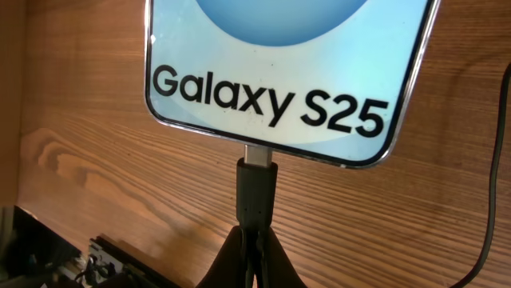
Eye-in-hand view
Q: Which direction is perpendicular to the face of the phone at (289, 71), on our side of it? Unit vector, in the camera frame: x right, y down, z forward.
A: x=-0.29, y=0.15, z=-0.95
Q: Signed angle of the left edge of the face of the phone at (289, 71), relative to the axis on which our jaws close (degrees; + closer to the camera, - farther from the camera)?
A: -17
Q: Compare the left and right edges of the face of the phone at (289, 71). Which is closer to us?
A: The right edge.
